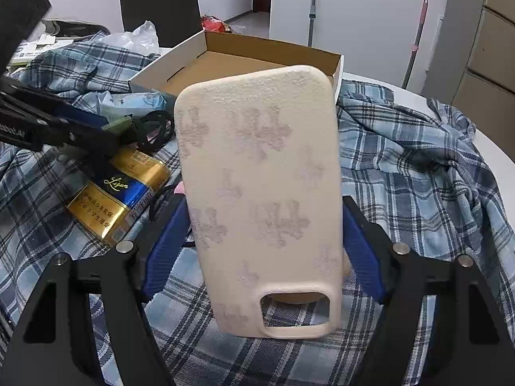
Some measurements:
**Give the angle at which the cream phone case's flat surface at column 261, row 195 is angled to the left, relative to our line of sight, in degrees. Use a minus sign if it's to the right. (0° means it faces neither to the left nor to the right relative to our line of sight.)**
10

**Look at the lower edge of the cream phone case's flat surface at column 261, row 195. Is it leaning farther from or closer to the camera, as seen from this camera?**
Farther from the camera

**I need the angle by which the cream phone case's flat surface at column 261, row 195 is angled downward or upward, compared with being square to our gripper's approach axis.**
Upward by 15°

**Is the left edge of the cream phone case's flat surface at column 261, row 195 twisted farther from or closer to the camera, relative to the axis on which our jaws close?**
Farther from the camera

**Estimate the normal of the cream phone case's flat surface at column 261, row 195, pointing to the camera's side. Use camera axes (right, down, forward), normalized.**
(-0.18, 0.23, -0.96)

